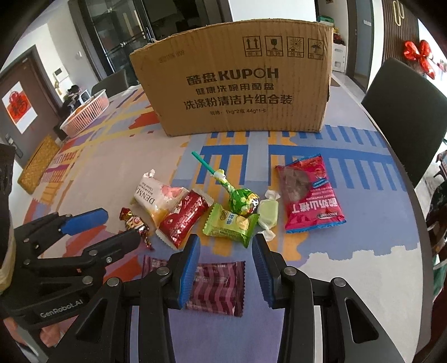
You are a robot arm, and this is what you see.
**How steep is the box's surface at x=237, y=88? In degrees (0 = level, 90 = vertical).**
87 deg

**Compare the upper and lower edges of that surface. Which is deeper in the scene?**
lower

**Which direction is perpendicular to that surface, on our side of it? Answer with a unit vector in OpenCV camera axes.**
x=-0.16, y=0.83, z=-0.53

